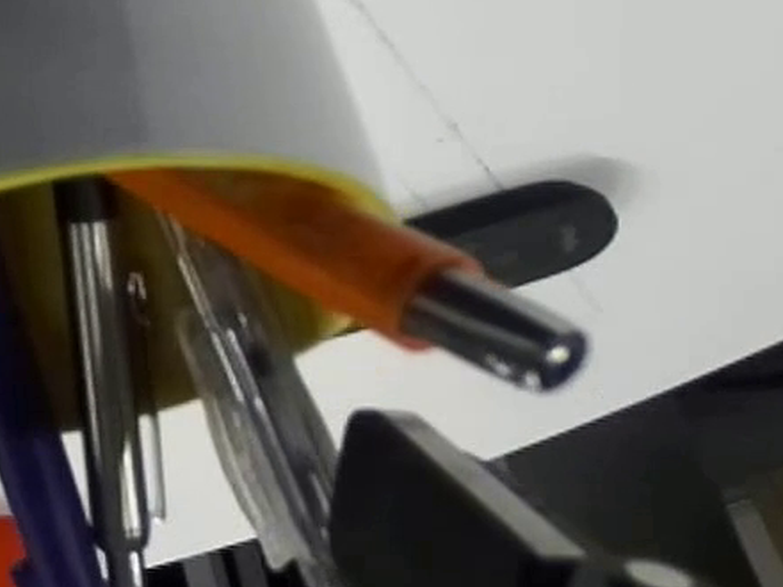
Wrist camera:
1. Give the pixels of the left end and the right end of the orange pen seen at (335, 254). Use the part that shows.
(122, 158) and (580, 365)
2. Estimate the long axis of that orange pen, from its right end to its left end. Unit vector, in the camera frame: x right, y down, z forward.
[-0.79, -0.41, 0.46]
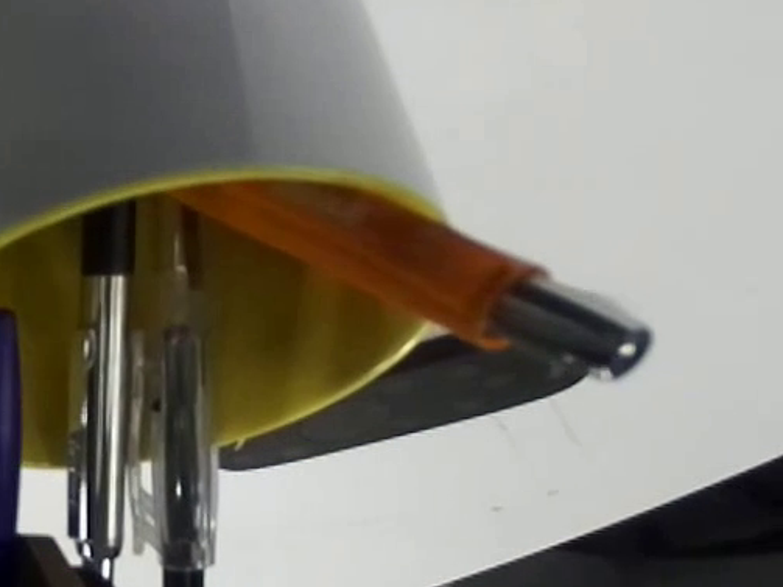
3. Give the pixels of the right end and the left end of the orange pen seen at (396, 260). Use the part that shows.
(642, 356) and (185, 177)
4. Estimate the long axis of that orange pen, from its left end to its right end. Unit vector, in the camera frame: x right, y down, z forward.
[0.82, 0.42, -0.38]
